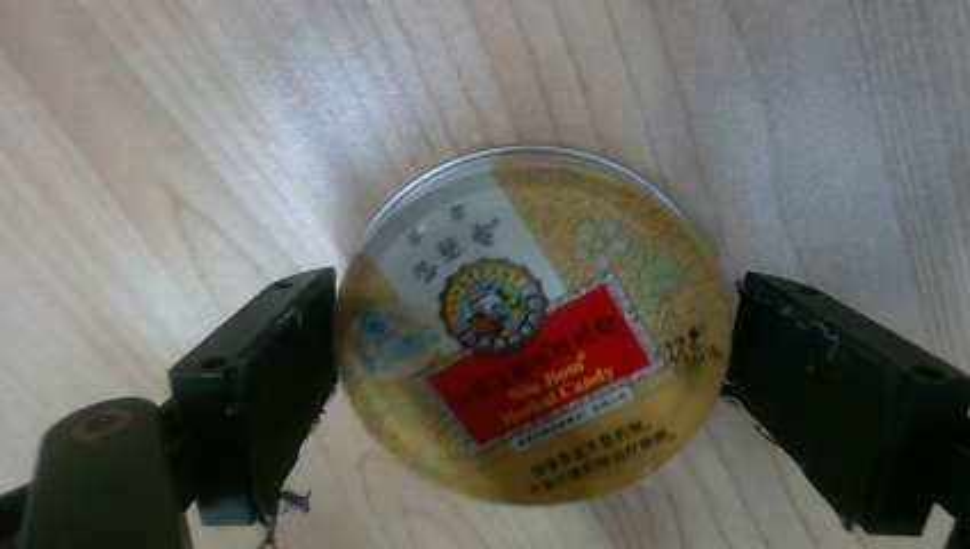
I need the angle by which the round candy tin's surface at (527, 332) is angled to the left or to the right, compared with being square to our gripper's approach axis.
4° left

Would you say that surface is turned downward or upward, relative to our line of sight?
down

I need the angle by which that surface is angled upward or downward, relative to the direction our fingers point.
2° down

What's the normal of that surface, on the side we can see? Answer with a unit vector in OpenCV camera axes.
x=-0.06, y=0.35, z=-0.94

